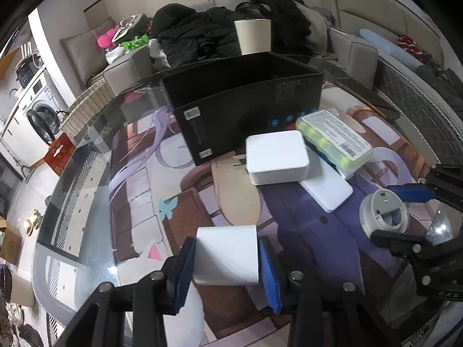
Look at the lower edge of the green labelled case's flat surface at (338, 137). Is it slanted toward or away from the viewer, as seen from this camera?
toward
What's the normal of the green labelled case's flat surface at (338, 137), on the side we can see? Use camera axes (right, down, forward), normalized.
(-0.13, -0.61, -0.78)
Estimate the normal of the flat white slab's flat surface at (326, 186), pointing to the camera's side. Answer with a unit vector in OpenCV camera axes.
(-0.16, -0.58, -0.80)
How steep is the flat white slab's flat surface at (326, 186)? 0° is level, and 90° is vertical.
4°
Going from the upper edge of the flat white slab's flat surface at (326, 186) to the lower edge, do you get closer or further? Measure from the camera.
closer
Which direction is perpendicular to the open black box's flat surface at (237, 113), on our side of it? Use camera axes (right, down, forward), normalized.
(0.41, 0.67, -0.61)
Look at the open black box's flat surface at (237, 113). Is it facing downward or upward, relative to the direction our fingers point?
down
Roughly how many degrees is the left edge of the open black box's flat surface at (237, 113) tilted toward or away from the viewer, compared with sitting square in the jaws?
toward by 23°
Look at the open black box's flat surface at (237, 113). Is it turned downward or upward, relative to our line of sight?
down
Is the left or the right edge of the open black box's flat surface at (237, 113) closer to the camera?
left
